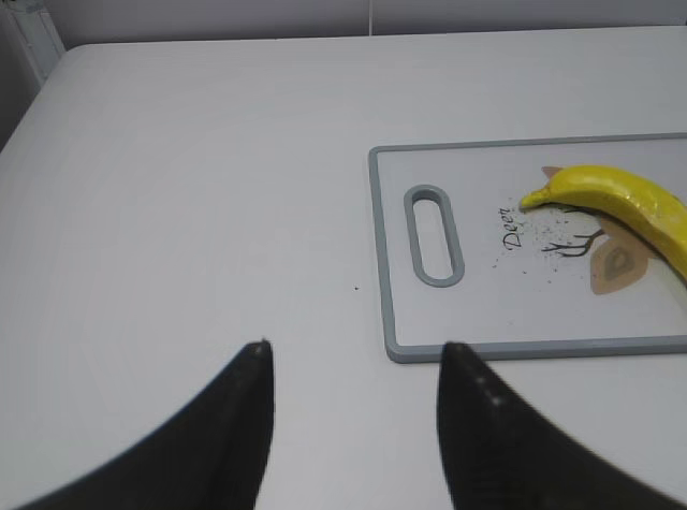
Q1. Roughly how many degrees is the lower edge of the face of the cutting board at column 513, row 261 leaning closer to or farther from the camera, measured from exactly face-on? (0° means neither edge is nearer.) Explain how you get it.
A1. Normal (right, down, forward): (-0.05, -0.63, -0.78)
Result: closer by 39°

